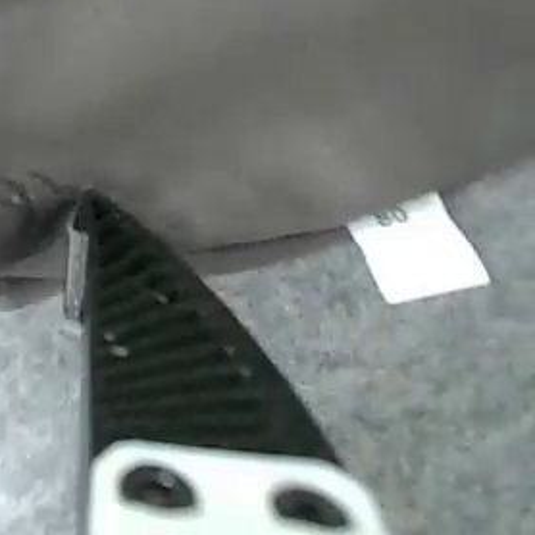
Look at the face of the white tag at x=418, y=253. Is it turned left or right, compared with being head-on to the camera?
Right

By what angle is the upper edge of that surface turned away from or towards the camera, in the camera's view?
Towards by 20°

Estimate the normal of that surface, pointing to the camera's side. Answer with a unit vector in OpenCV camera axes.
x=0.27, y=0.34, z=-0.90

